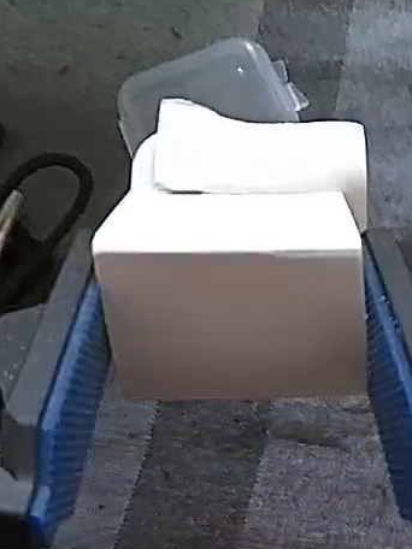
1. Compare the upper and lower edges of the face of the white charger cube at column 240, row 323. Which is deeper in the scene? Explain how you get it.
Normal (right, down, forward): [-0.18, 0.45, -0.88]
Result: lower
